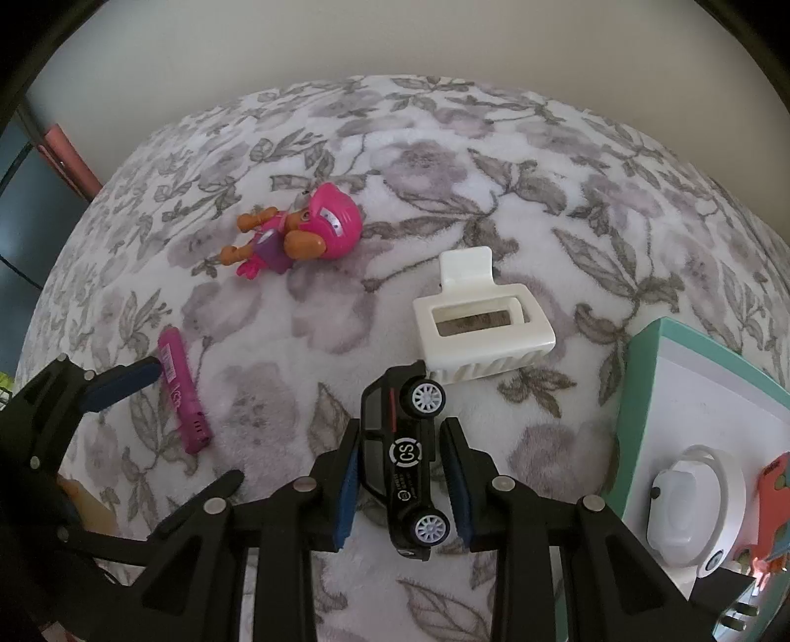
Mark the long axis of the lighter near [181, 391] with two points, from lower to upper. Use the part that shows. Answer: [203, 451] and [166, 328]
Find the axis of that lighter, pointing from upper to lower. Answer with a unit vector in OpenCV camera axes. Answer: x=0.57, y=0.71, z=-0.40
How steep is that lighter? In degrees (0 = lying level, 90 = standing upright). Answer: 0 deg
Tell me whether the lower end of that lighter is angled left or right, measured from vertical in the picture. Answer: right
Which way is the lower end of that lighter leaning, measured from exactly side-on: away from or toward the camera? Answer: toward
